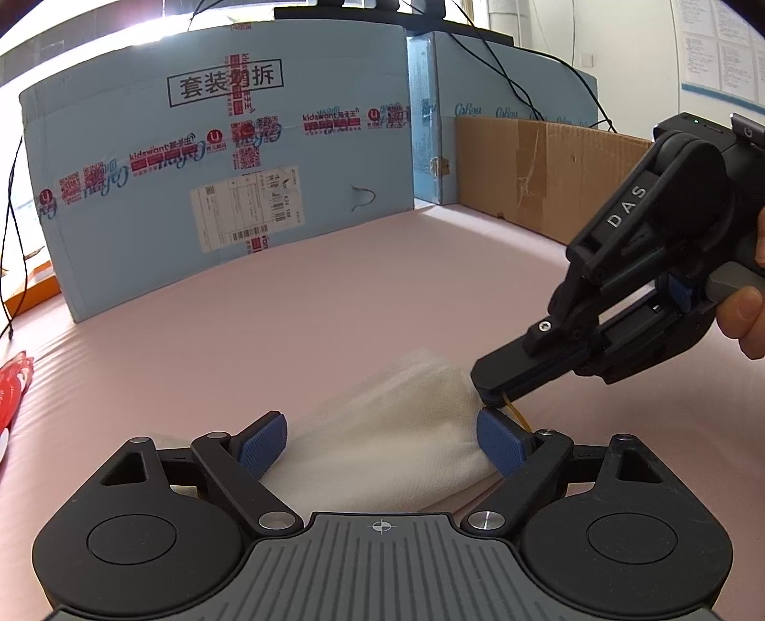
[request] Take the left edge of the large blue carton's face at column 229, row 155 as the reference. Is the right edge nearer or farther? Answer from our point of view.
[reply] farther
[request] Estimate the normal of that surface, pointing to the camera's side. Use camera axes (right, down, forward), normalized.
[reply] [0.55, 0.37, -0.75]
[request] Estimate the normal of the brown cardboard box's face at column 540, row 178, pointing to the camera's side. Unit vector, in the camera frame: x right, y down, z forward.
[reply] [-0.90, 0.31, -0.31]
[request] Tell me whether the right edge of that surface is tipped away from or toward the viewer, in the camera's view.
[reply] toward the viewer
